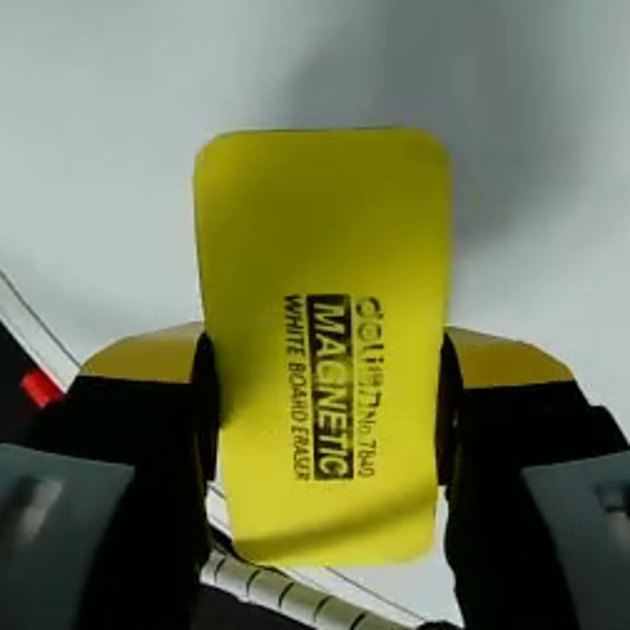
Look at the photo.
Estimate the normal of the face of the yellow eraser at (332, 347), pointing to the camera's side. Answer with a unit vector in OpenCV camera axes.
x=-0.03, y=0.32, z=-0.95
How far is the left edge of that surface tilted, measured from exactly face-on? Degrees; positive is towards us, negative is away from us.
0
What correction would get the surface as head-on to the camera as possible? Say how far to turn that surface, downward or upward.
turn it up by 22°
